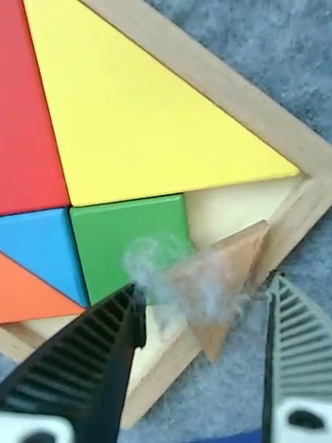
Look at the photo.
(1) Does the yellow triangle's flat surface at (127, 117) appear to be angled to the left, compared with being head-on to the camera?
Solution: Yes
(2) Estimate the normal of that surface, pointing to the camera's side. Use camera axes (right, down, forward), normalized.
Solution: [-0.10, 0.28, -0.95]
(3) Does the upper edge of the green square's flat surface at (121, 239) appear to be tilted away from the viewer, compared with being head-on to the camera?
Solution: No
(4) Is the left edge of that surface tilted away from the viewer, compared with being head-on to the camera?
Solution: Yes
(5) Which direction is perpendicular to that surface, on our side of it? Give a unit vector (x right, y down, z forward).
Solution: [-0.11, 0.30, -0.95]
